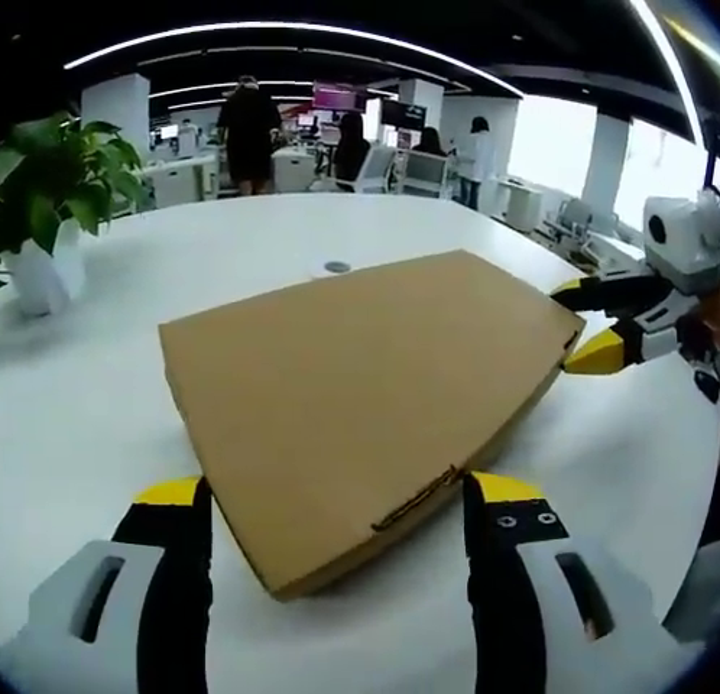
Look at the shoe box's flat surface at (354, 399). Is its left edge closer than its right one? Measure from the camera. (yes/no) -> Yes
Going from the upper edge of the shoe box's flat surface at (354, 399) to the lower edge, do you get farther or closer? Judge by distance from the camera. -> Closer
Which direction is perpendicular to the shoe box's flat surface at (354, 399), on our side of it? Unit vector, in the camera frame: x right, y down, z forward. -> (0.12, -0.75, -0.65)
